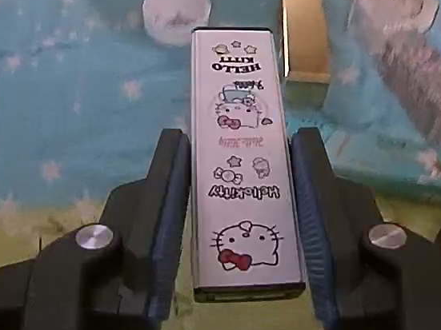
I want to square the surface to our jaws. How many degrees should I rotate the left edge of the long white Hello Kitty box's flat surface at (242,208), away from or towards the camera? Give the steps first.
Normal (right, down, forward): x=0.02, y=-0.35, z=-0.94
Line between the fingertips: x=1.00, y=0.01, z=-0.03
Result: Turn it 3° away from the camera
